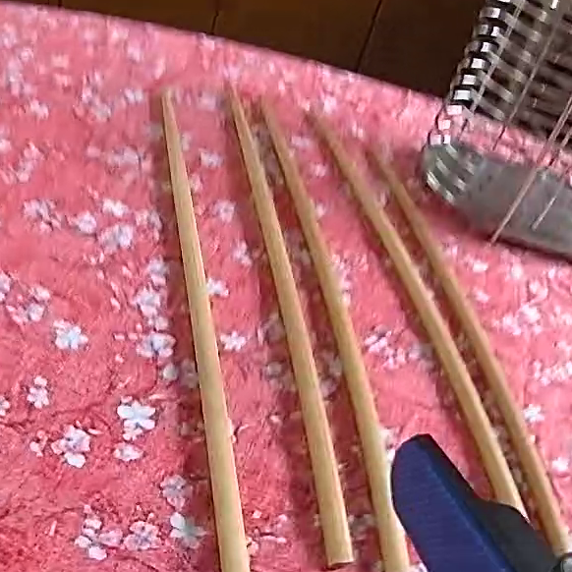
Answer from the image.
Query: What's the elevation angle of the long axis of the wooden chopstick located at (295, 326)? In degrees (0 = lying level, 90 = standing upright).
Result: 0°.
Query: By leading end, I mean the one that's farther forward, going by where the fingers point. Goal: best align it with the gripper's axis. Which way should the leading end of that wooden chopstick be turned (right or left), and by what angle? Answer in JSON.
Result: {"turn": "none", "degrees": 0}
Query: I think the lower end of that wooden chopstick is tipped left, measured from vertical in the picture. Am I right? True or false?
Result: False.
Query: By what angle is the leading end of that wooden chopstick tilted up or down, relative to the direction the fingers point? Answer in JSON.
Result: {"direction": "up", "degrees": 29}
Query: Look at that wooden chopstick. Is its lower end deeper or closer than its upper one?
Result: Closer.
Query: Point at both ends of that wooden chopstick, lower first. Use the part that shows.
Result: (341, 564) and (233, 89)
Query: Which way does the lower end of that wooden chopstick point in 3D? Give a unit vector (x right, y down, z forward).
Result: (0.18, 0.72, -0.67)
